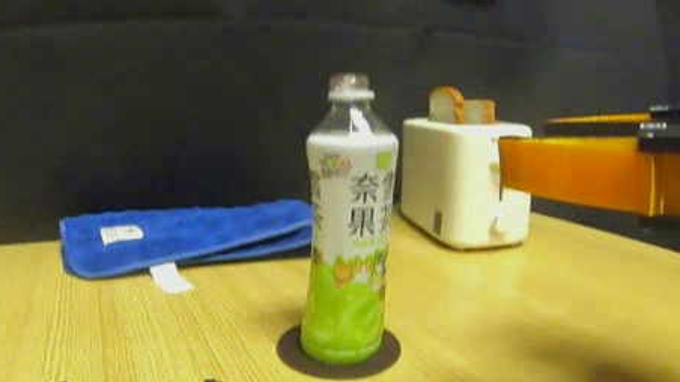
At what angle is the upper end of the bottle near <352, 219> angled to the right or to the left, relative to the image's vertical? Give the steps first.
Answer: Ends: upper <349, 72>; lower <337, 365>
Result: right by 2°
